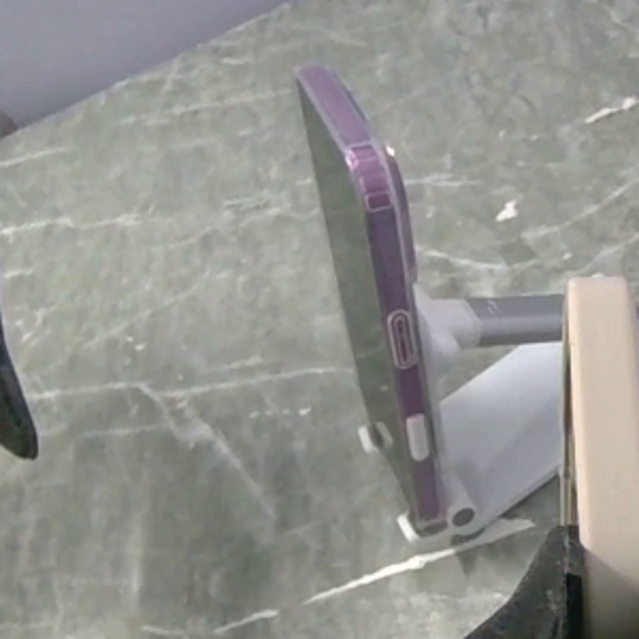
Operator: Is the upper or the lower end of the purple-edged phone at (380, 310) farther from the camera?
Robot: lower
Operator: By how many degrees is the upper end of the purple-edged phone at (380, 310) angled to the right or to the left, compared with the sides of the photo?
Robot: 11° left
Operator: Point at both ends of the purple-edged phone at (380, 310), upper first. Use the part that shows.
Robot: (332, 64) and (426, 535)
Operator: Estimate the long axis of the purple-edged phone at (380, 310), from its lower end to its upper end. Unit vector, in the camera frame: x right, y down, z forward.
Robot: x=-0.18, y=-0.83, z=-0.53
